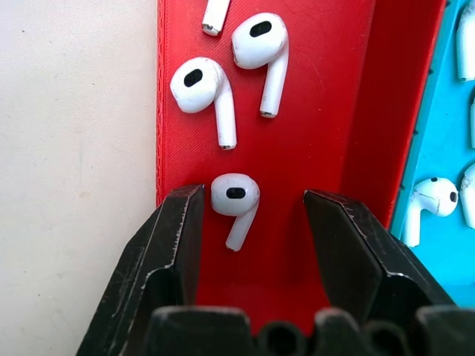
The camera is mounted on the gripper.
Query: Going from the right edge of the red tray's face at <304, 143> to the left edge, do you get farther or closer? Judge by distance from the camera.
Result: Closer.
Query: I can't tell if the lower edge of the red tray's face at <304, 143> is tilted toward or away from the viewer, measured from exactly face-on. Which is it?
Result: Away.
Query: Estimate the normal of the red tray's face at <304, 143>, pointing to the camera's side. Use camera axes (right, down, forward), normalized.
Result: [0.12, 0.26, -0.96]
